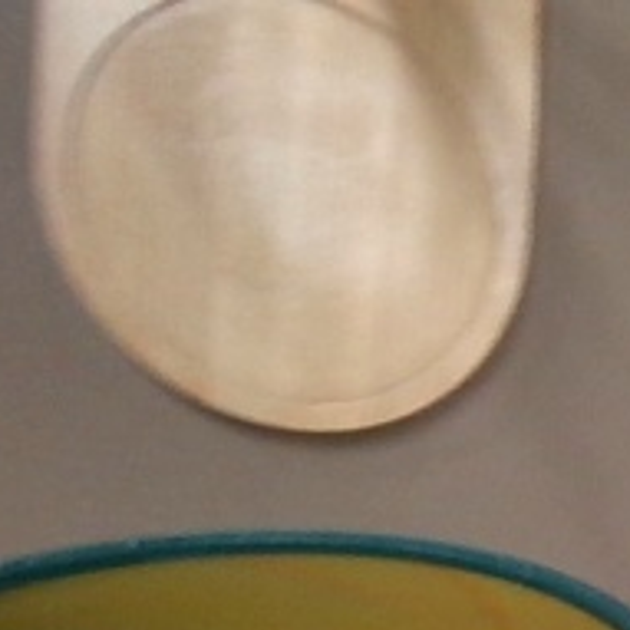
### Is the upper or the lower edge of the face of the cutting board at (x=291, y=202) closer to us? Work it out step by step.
Normal (right, down, forward): (-0.14, -0.15, -0.98)
Result: Lower.

